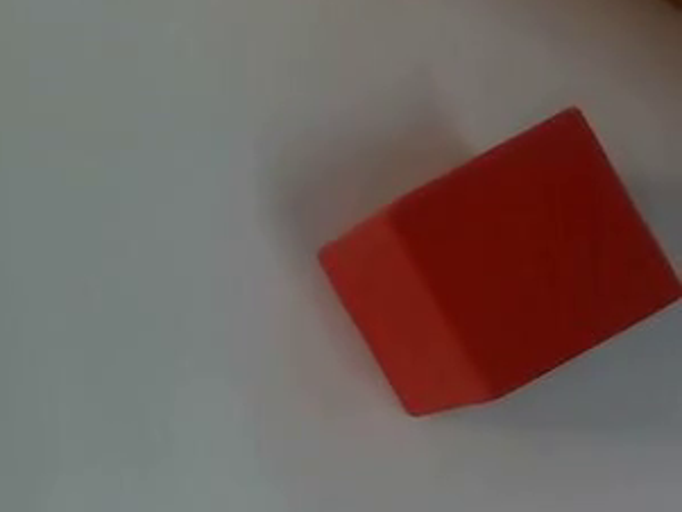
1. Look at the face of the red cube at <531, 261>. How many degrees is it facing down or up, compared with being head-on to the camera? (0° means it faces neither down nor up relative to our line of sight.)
12° up
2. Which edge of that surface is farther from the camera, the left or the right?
right
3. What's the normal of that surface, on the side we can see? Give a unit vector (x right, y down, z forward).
(0.29, -0.20, -0.94)
